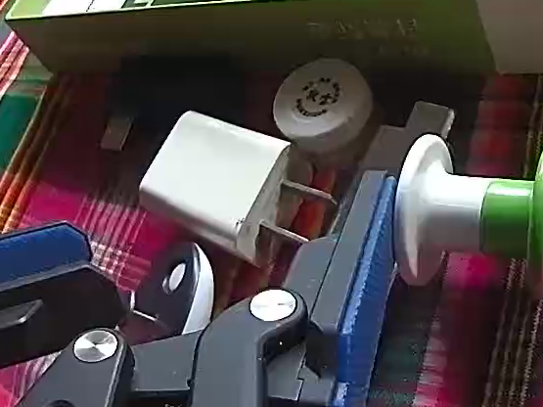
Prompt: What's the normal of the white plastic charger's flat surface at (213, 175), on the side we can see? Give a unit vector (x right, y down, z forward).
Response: [-0.43, -0.43, -0.80]

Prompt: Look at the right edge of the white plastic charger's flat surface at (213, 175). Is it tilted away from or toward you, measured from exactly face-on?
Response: Toward

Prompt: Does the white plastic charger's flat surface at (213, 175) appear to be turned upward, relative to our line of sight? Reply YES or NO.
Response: YES

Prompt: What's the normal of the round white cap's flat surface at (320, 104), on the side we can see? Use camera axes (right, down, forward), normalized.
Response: [-0.47, -0.42, -0.77]

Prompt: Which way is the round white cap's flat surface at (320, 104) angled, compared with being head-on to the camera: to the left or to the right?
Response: Left

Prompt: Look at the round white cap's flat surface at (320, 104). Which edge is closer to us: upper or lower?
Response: Lower

